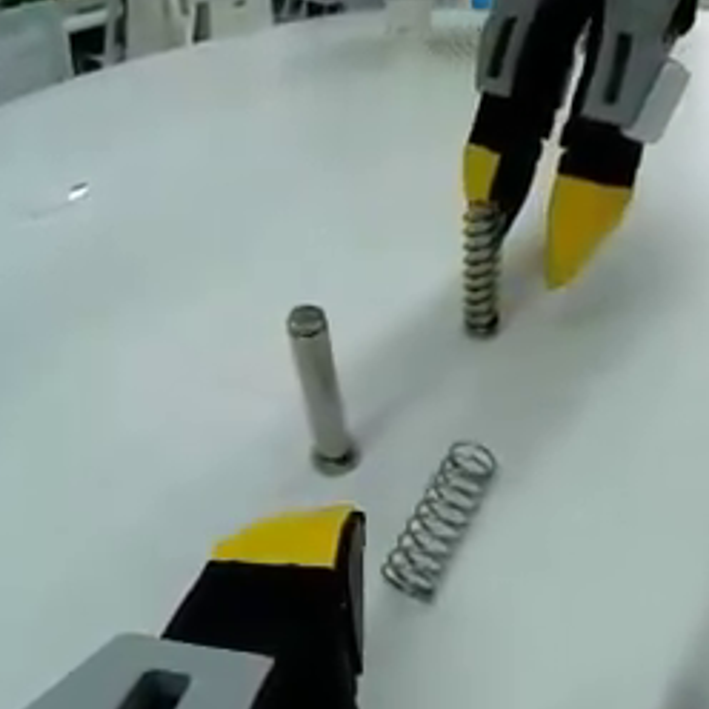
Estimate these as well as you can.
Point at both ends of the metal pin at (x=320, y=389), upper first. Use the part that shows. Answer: (x=304, y=305) and (x=339, y=471)
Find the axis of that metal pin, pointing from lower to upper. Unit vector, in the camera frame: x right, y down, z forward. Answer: x=-0.11, y=-0.78, z=-0.62
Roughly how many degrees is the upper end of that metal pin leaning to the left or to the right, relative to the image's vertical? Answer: 12° to the left
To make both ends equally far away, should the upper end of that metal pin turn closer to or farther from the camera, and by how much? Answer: Turn it 42° farther from the camera
